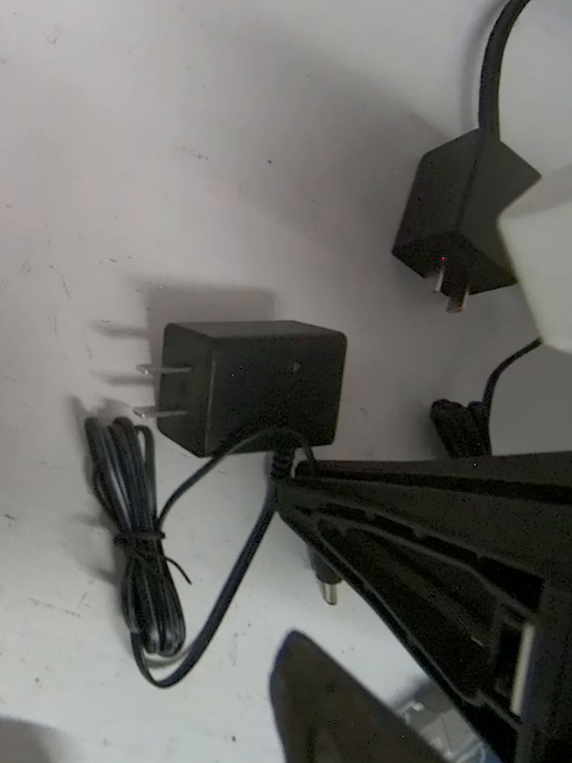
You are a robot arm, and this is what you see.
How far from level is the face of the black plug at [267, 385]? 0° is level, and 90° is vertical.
10 deg
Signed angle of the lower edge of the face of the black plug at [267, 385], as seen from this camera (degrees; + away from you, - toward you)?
4
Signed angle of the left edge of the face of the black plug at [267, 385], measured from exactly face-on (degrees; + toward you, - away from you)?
41
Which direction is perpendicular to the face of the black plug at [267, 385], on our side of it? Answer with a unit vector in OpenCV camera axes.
(0.67, 0.04, -0.74)
